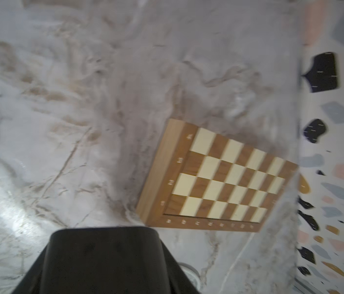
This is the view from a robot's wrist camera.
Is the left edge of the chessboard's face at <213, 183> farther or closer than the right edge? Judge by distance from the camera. closer
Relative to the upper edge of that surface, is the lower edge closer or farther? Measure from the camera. farther
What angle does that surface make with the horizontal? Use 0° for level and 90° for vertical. 0°
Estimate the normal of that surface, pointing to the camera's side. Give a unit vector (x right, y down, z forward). [0.61, 0.30, -0.74]
